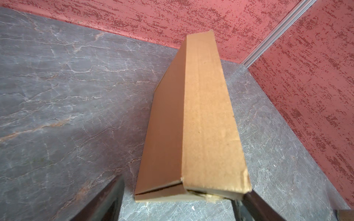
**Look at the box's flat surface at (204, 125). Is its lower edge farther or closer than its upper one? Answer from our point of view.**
Closer.

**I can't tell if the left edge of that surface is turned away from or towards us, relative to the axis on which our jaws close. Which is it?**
Away from us.

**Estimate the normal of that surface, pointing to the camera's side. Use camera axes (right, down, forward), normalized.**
x=-0.12, y=-0.61, z=-0.78

